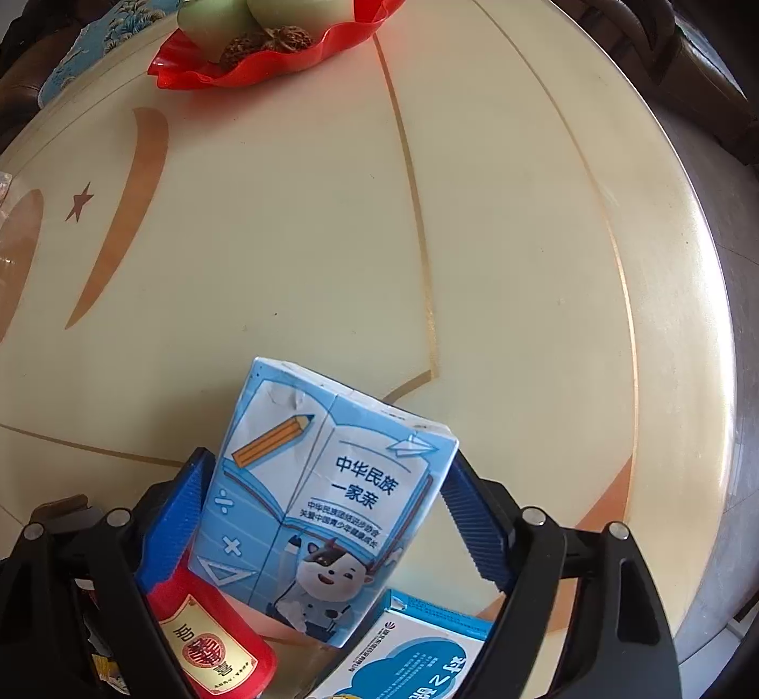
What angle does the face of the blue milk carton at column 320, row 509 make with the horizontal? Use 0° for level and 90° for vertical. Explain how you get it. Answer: Normal (right, down, forward): x=-0.03, y=-0.11, z=-0.99
Up: x=-0.07, y=-0.11, z=-0.99
Result: 2 degrees
